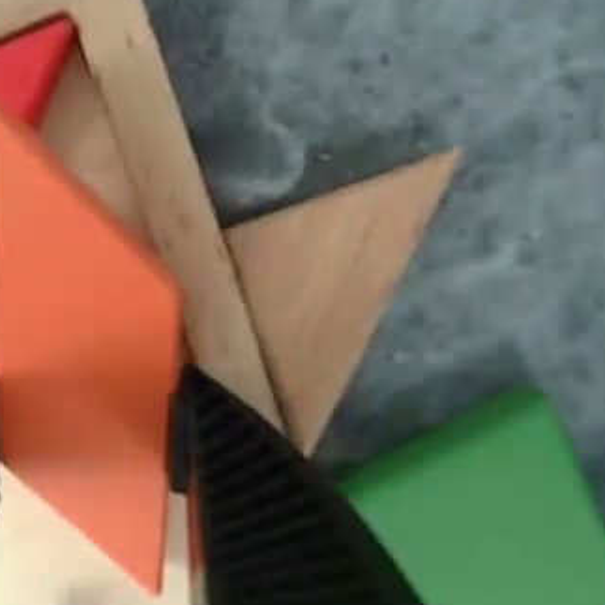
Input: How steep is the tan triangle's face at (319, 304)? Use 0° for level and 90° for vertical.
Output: 3 degrees
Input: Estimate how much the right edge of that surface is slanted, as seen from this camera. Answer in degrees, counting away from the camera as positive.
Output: 7
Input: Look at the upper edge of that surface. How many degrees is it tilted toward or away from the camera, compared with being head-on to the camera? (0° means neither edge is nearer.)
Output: toward by 12 degrees
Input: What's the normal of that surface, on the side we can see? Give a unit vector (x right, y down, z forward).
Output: x=0.11, y=0.21, z=-0.97
